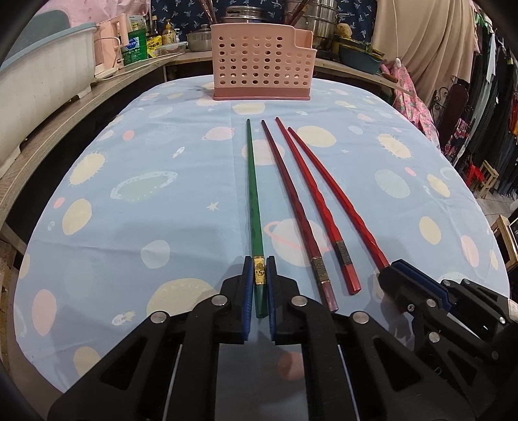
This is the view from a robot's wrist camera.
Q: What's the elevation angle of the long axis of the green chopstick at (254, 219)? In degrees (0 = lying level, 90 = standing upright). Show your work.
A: Ends: upper (247, 119); lower (263, 318)
Axis, lower to upper (right, down, forward): (-0.07, -0.77, 0.63)
Up: (0.04, -0.62, -0.78)
Result: 1°
